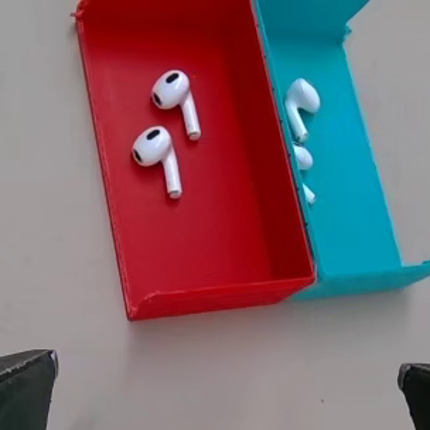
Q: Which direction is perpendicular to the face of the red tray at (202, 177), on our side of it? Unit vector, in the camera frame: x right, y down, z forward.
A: (0.31, -0.44, -0.84)
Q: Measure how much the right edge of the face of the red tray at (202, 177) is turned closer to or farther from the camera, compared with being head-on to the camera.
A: farther from the camera by 20°
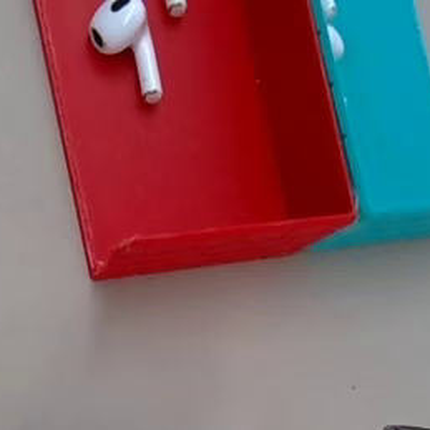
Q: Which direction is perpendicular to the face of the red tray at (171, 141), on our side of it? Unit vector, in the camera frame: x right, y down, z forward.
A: (0.39, -0.37, -0.85)
